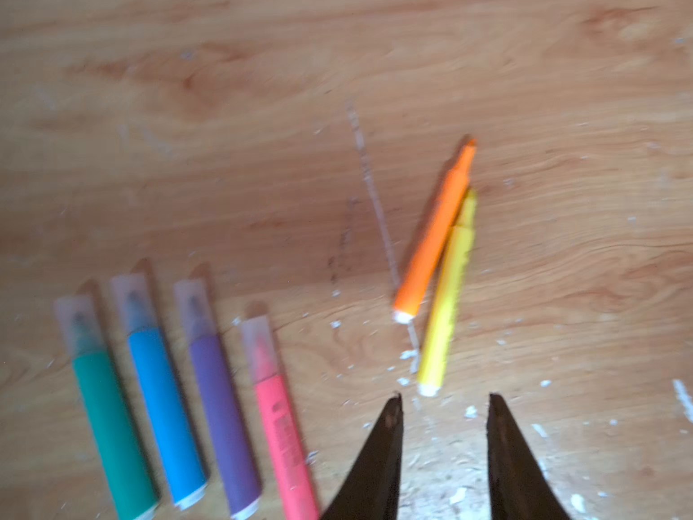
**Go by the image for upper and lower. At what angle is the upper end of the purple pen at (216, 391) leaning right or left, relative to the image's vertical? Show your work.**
Ends: upper (186, 279); lower (250, 515)
Result: left by 15 degrees

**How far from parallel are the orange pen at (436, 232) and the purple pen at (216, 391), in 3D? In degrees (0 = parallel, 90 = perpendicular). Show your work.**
Ends: upper (473, 139); lower (399, 323)
Axis, lower to upper (right, down, forward): (0.41, -0.91, -0.01)
Other ends: upper (186, 279); lower (250, 515)
Other axis, lower to upper: (-0.34, -0.92, 0.21)
Result: 46 degrees

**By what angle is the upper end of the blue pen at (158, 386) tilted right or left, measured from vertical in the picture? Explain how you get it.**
Ends: upper (126, 274); lower (192, 504)
Result: left by 16 degrees

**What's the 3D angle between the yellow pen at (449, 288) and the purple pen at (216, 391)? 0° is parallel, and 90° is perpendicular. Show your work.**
Ends: upper (471, 188); lower (425, 396)
Axis, lower to upper (right, down, forward): (0.27, -0.96, 0.03)
Other ends: upper (186, 279); lower (250, 515)
Other axis, lower to upper: (-0.34, -0.92, 0.21)
Result: 38 degrees

